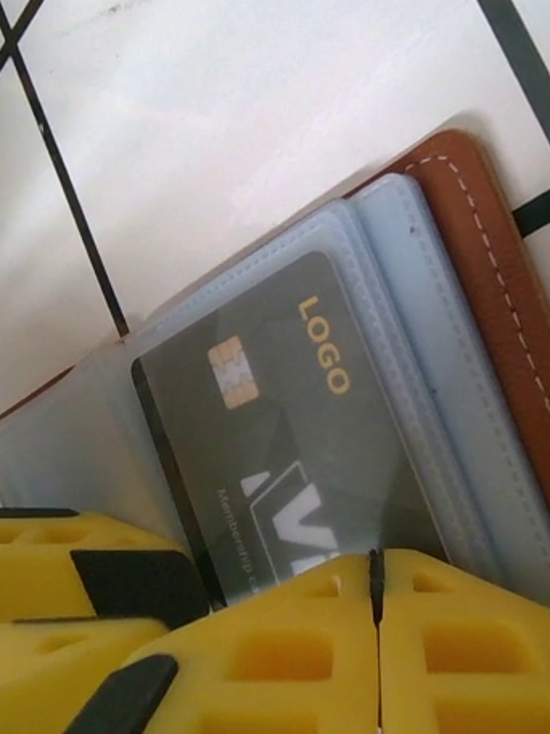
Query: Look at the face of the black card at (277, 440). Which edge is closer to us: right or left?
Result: right
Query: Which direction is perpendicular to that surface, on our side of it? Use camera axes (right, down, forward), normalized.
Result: x=-0.66, y=0.15, z=-0.73
